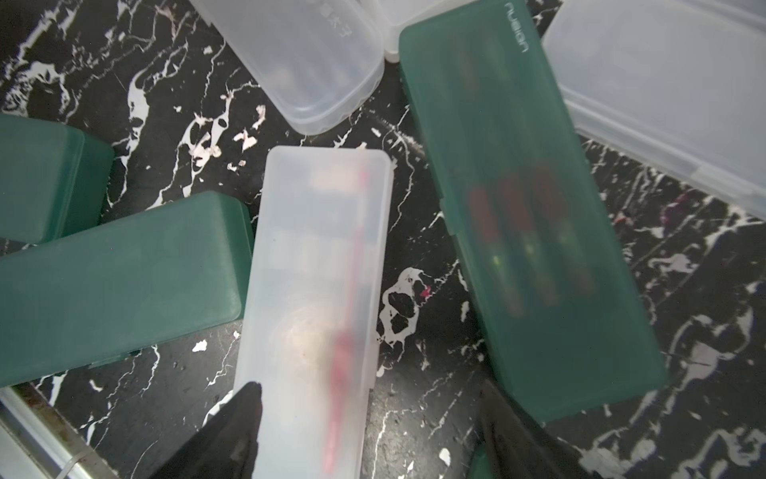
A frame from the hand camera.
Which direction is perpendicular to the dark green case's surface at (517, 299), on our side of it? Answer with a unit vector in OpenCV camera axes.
(-0.08, -0.13, -0.99)
